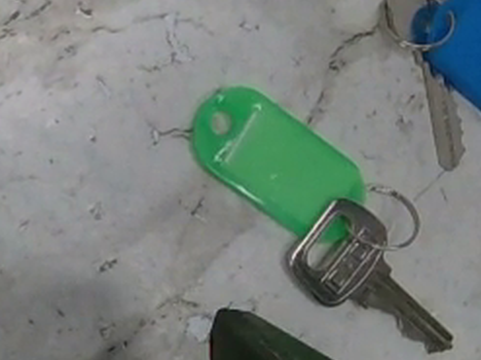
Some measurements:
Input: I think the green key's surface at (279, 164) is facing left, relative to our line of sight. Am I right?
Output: nope
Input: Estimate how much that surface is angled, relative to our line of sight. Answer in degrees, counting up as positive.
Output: 2
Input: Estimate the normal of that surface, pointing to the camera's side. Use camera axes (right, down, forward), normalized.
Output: (0.46, -0.02, -0.89)
